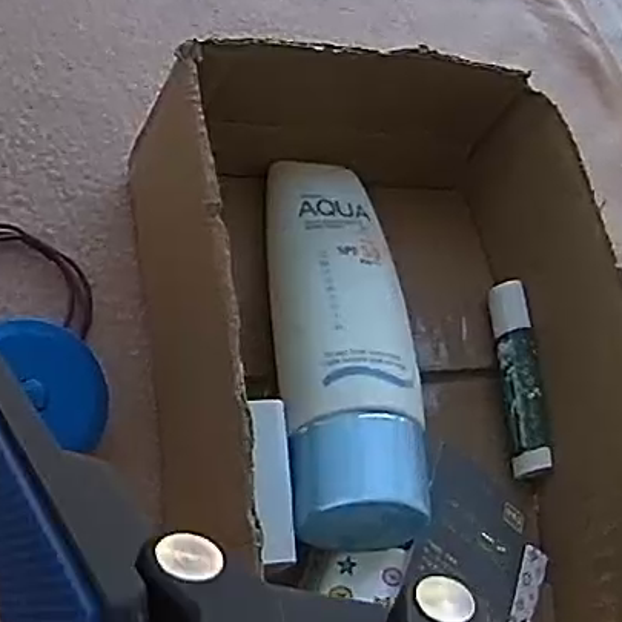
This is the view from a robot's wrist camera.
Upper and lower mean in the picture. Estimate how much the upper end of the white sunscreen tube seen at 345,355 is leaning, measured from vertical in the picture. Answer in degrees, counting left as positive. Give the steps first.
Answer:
Ends: upper 304,153; lower 365,559
Result: 8
